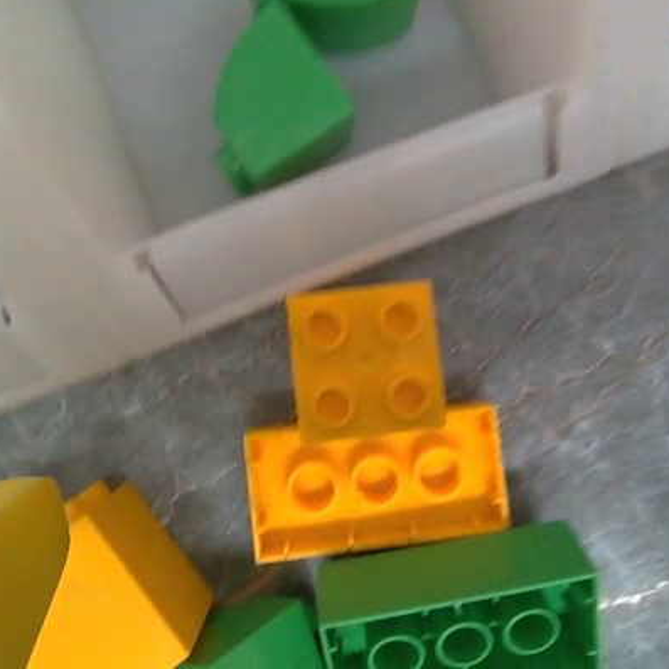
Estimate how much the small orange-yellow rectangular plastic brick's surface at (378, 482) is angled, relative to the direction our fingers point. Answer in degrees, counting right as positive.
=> 5
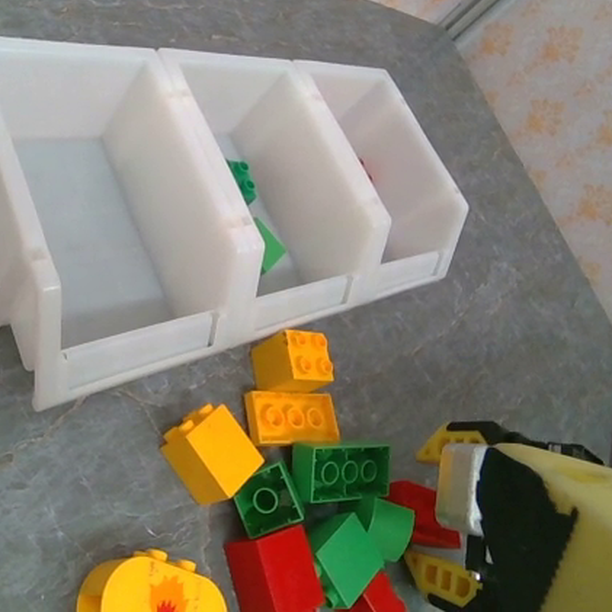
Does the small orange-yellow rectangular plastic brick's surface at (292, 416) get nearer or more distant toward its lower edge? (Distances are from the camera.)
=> Nearer.
